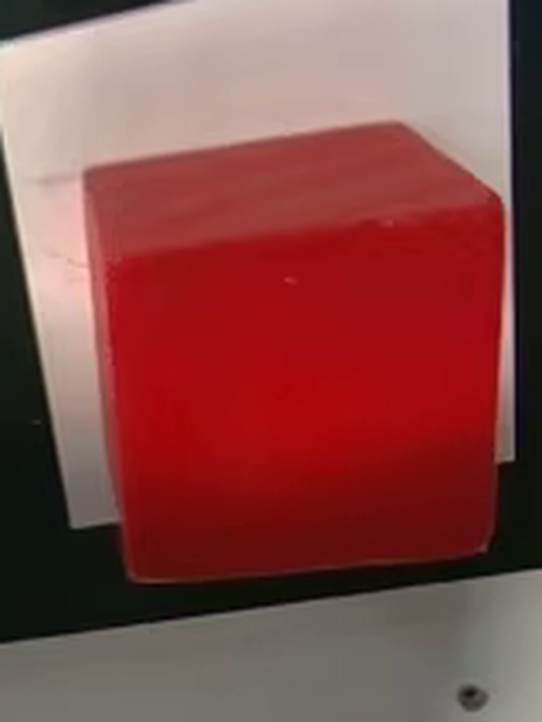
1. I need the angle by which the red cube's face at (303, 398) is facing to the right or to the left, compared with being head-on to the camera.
12° right
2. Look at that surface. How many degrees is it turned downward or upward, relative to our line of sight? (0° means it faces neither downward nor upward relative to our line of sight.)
24° down
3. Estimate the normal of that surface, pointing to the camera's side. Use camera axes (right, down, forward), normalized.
(0.17, 0.38, -0.91)
